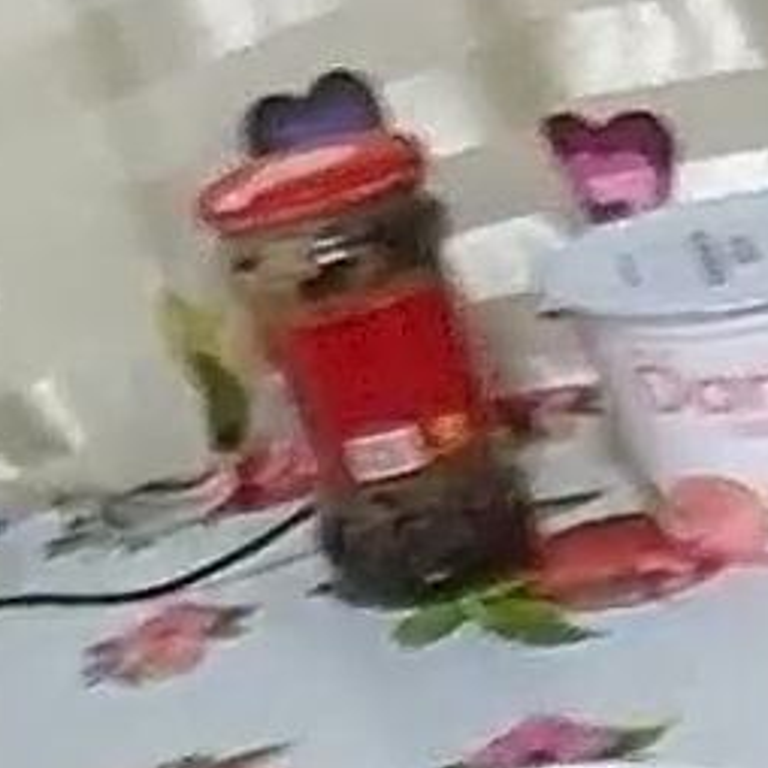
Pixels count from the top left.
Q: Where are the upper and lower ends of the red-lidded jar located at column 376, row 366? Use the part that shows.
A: column 292, row 146 and column 455, row 590
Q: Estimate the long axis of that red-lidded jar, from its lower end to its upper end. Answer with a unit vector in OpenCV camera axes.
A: (-0.30, -0.90, -0.32)
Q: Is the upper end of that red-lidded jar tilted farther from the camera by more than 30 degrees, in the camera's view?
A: no
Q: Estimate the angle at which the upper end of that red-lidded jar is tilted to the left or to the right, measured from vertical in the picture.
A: 20 degrees left
